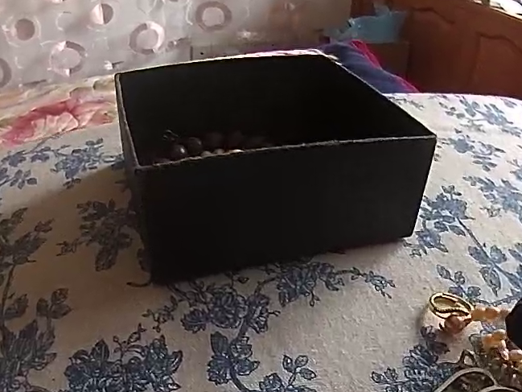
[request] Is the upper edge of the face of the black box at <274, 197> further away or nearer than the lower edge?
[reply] Nearer
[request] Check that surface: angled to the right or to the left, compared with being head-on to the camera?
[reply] To the right
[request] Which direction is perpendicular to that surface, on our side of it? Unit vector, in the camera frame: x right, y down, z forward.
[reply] [0.31, 0.51, -0.80]
